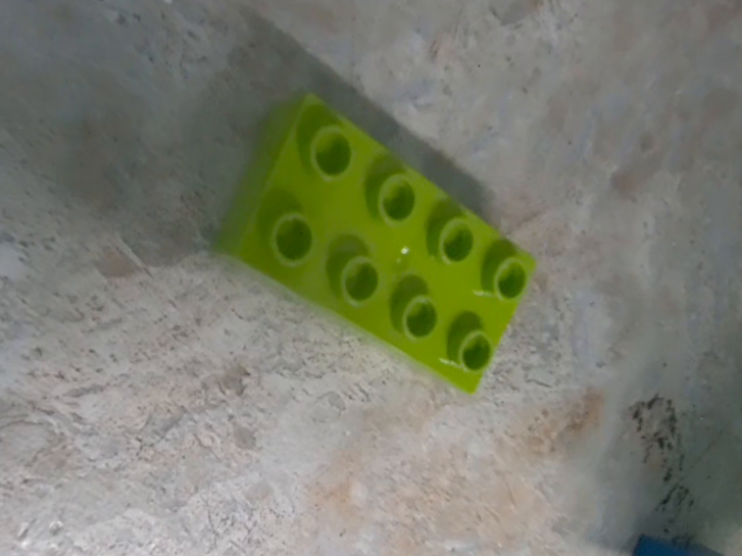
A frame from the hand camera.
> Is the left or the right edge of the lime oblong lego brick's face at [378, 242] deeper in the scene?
right
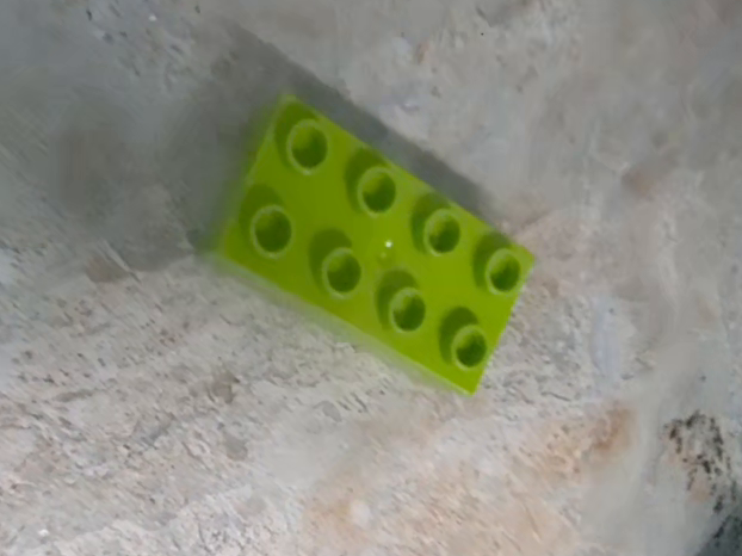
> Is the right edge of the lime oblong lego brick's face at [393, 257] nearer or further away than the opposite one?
further away
